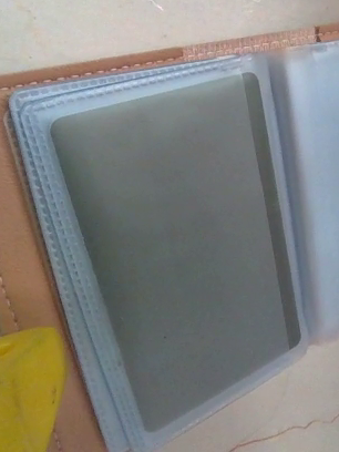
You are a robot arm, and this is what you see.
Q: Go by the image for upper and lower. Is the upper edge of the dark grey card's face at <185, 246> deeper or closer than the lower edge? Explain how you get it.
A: Normal (right, down, forward): x=0.39, y=0.24, z=-0.89
Result: closer
